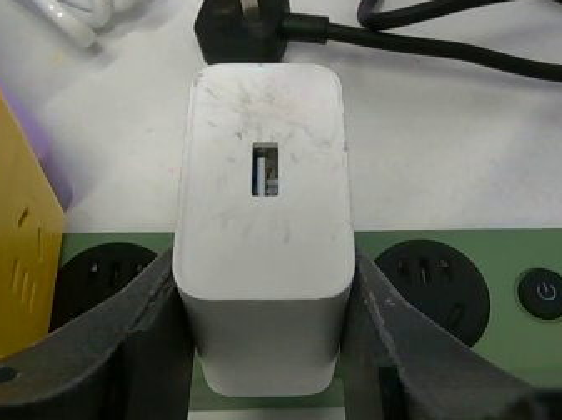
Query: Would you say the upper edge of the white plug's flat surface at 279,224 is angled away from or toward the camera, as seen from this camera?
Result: Away
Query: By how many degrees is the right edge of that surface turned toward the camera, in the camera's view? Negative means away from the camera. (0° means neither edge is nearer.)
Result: -1
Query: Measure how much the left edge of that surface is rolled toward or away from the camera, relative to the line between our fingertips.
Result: 3 degrees toward
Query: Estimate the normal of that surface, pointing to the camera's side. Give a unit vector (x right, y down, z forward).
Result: (0.02, -0.52, -0.85)
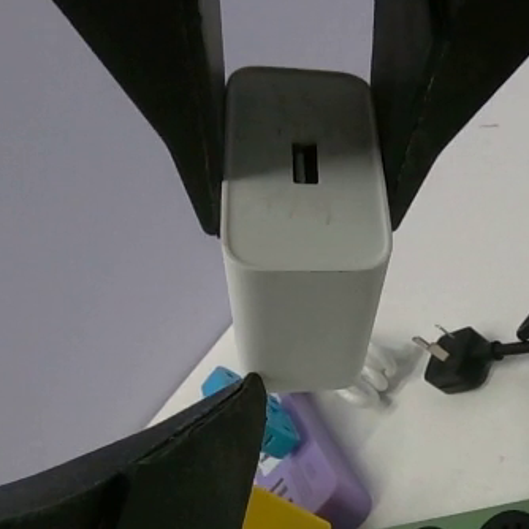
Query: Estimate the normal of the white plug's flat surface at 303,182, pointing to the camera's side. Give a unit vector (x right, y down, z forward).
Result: (-0.02, -0.55, -0.84)
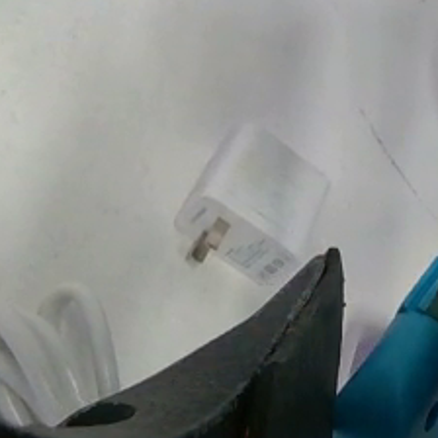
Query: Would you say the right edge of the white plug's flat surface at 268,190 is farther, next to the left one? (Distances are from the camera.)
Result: Yes
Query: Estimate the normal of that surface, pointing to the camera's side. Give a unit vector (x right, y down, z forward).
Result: (0.49, -0.45, -0.75)
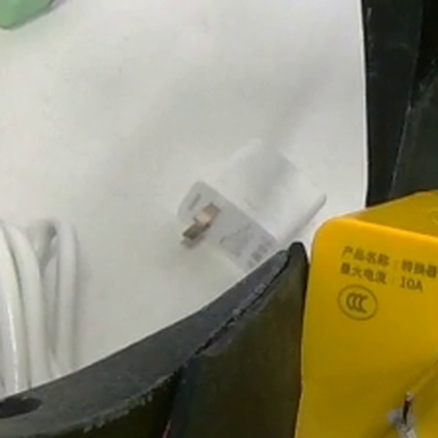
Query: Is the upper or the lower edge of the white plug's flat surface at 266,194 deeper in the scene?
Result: Upper
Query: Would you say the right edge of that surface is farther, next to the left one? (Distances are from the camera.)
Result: Yes
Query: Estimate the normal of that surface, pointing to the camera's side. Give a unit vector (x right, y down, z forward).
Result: (0.40, -0.58, -0.71)
